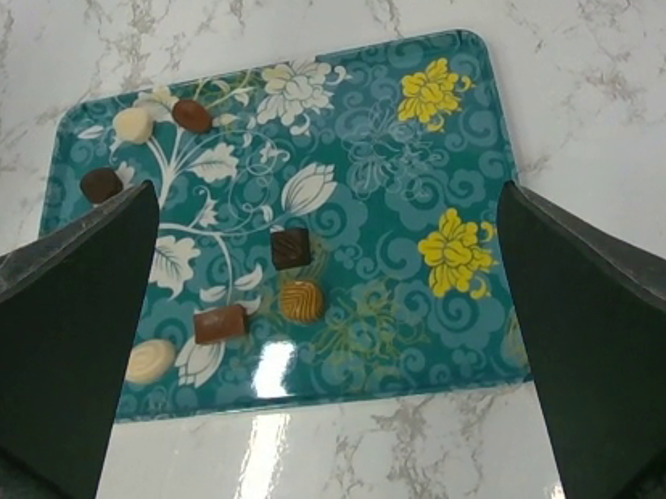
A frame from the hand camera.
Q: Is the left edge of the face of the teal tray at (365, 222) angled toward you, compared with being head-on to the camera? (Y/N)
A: N
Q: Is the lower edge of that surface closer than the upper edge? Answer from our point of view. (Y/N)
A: Y
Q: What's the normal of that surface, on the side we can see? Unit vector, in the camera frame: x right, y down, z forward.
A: (-0.23, -0.28, -0.93)
